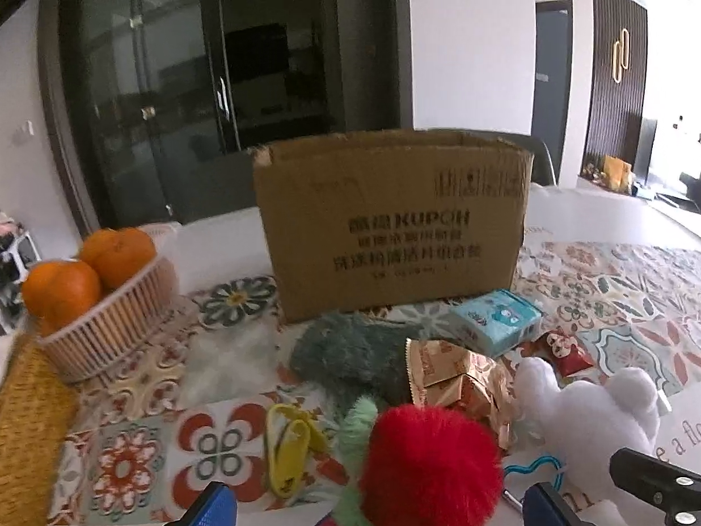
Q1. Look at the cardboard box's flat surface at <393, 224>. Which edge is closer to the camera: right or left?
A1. The left edge

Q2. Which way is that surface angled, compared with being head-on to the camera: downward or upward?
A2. Downward

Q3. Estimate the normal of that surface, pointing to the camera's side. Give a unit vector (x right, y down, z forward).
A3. (0.13, 0.45, -0.88)

